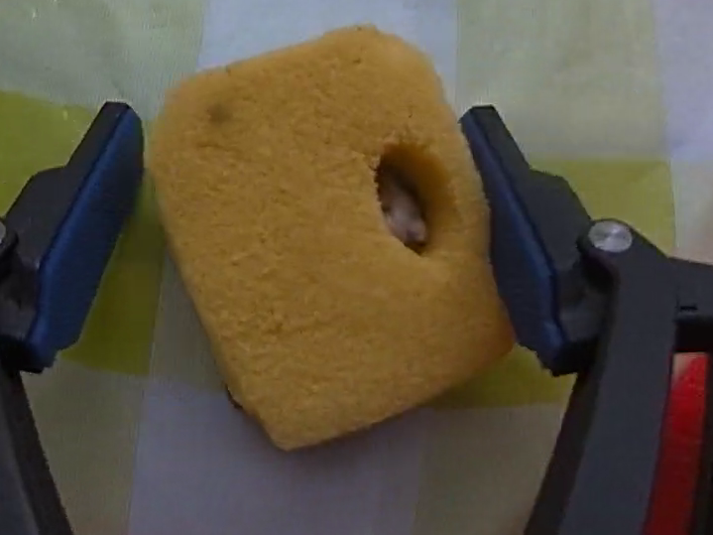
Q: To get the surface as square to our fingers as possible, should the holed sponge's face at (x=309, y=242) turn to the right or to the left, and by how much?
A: turn it 2 deg left
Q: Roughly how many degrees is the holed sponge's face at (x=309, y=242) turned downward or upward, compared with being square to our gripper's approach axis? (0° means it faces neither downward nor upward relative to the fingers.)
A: 42 deg up
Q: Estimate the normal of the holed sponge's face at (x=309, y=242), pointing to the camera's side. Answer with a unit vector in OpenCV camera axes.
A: [0.12, 0.03, -0.99]
